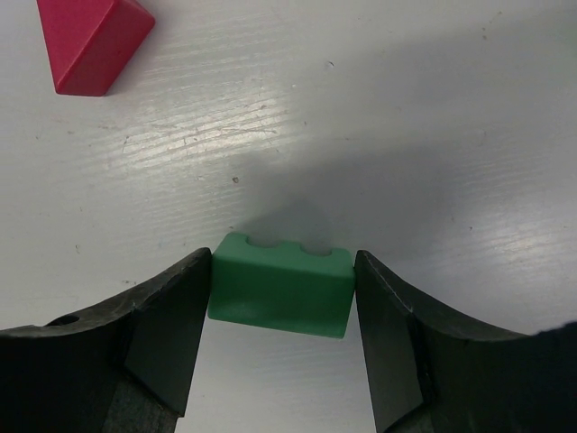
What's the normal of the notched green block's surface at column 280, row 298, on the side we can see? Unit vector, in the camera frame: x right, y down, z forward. x=-0.06, y=0.24, z=-0.97
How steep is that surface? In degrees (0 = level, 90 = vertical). 1°.
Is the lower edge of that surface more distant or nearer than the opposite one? More distant.
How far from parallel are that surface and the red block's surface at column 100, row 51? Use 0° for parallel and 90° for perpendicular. 88°.
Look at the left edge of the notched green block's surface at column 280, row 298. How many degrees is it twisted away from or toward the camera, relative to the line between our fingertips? Away from the camera by 2°.
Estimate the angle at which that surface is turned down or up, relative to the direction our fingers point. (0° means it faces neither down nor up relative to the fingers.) Up by 36°.
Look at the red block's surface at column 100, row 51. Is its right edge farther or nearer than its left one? Farther.
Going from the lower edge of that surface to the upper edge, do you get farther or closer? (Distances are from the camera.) Closer.
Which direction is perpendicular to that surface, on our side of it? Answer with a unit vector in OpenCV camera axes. x=0.72, y=0.69, z=0.10
